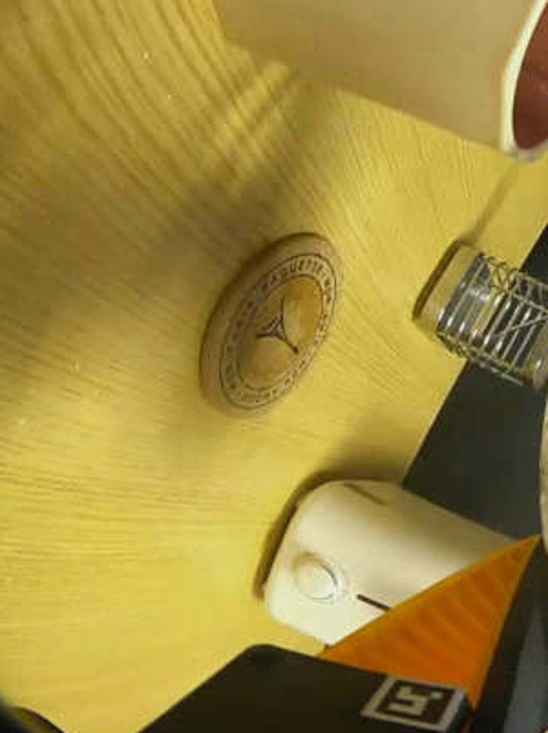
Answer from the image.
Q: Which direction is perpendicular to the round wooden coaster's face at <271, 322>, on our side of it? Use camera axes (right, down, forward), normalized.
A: (0.76, 0.36, -0.55)
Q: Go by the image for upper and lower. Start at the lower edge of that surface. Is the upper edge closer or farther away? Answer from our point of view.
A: Closer
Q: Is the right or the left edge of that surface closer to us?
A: The left edge
